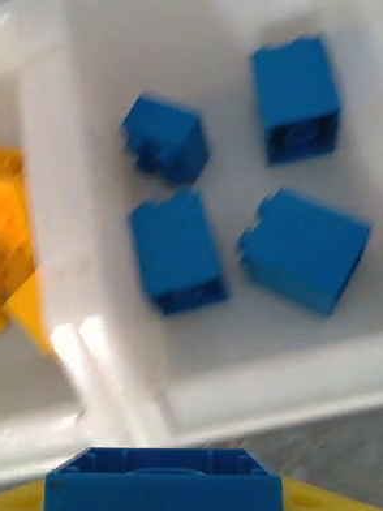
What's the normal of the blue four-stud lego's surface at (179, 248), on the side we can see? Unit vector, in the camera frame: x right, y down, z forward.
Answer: [-0.20, -0.37, -0.91]
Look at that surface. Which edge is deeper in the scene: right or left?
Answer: left
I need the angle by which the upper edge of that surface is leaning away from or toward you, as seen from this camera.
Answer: 23° away
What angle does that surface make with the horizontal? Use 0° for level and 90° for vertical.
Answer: 1°
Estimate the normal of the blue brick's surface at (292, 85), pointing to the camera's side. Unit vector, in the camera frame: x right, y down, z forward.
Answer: [-0.21, -0.37, -0.91]
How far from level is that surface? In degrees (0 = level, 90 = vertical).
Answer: 2°
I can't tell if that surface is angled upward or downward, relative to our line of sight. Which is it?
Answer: up
